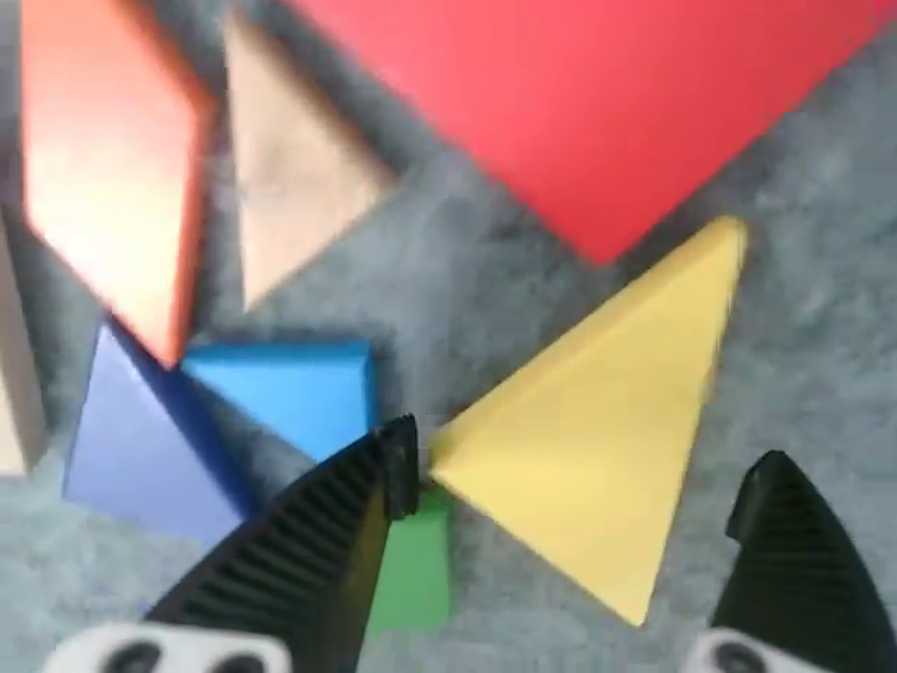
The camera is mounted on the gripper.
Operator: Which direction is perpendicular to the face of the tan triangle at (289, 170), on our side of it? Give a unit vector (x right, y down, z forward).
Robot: [-0.08, 0.48, -0.87]
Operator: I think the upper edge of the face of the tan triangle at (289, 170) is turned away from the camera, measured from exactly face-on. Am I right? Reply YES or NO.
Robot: NO
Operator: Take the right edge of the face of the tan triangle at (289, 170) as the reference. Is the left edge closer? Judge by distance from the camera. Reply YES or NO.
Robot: NO
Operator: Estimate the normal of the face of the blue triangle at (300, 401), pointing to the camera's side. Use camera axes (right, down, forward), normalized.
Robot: [-0.07, 0.47, -0.88]
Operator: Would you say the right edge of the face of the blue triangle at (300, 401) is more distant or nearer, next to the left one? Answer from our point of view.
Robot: nearer
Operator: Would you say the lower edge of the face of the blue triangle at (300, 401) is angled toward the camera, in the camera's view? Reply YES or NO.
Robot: NO
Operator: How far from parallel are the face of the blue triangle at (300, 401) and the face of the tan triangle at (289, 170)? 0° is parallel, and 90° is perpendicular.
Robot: 1 deg
